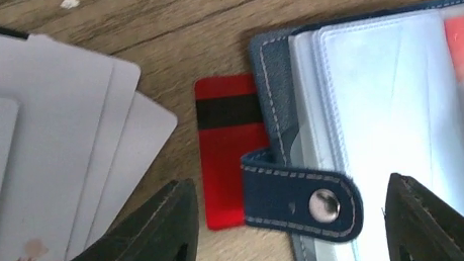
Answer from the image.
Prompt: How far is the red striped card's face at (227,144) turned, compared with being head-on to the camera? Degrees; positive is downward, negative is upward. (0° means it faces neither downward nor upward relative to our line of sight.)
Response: 7

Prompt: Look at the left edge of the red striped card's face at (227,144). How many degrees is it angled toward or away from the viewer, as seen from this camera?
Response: Toward the viewer by 7°

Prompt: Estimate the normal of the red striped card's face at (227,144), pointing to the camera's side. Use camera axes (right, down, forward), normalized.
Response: x=0.13, y=0.08, z=-0.99

